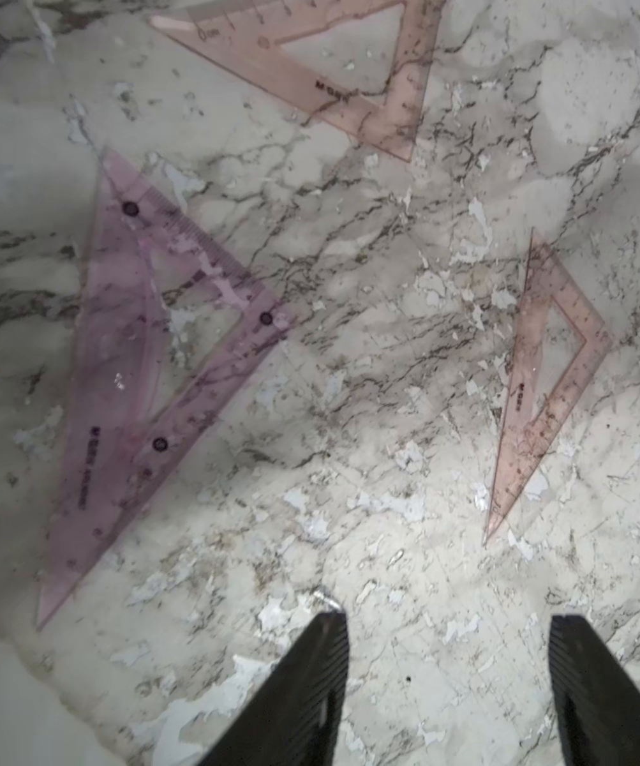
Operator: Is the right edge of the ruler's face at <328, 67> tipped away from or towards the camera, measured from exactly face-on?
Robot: Away from the camera.
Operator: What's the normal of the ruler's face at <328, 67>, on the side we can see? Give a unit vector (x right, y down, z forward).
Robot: (0.17, 0.04, -0.98)
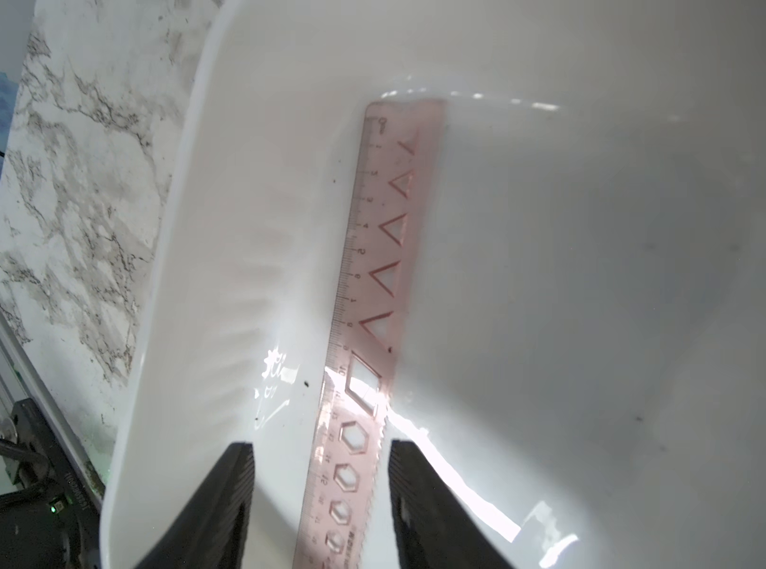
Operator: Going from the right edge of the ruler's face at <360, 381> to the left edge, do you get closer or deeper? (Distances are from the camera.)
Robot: Deeper.
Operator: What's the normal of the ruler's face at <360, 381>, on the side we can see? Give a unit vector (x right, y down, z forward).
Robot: (-0.26, 0.06, -0.96)
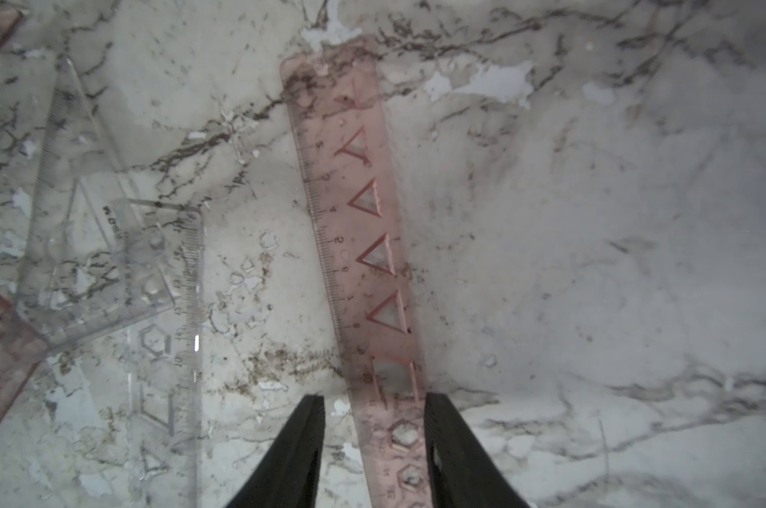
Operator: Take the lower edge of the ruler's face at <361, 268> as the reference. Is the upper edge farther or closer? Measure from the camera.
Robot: Closer.
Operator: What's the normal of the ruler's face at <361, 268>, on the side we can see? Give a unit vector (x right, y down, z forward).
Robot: (-0.01, 0.19, -0.98)
